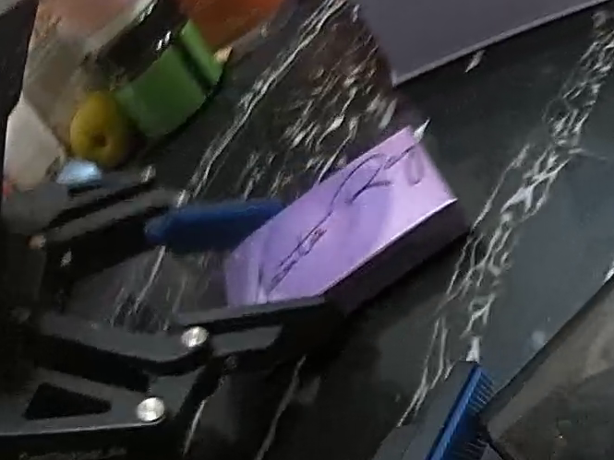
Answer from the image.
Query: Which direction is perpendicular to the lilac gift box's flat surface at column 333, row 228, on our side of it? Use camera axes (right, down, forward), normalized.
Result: [-0.56, -0.58, -0.59]
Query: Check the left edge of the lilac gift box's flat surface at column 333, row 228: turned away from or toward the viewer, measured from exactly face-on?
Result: Away.
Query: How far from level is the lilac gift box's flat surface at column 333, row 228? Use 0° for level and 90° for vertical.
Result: 1 degree.
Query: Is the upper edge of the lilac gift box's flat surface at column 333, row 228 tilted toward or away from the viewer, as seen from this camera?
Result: Away.
